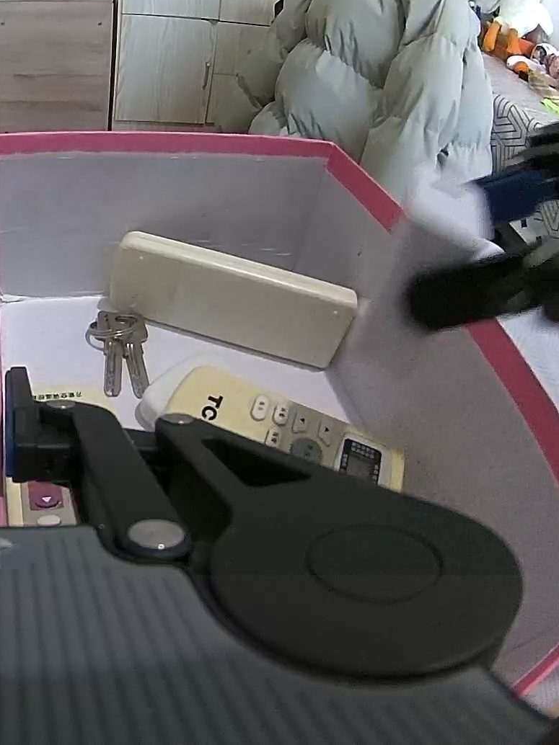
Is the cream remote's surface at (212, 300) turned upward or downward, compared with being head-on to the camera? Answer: Down
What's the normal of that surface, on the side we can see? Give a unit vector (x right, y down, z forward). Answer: (-0.05, 0.69, -0.72)
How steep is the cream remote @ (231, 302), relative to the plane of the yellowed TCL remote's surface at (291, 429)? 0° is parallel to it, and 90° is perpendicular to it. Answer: 0 deg
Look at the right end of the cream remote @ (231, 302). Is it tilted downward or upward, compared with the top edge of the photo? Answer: Down
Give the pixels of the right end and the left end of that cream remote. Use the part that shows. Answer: (348, 338) and (112, 267)
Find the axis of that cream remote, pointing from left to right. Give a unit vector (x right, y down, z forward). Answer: (0.93, 0.29, 0.22)
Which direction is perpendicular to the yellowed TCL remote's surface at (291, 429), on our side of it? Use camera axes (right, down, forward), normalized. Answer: (0.35, -0.60, -0.72)
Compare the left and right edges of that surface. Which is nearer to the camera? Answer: Left
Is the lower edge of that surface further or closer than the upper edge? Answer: Closer
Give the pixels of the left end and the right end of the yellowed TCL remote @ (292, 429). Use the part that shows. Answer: (177, 379) and (406, 476)
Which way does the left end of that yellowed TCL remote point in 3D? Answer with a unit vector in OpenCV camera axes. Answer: (-0.91, -0.39, -0.12)
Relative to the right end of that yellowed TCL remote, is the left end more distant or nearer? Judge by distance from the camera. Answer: Nearer
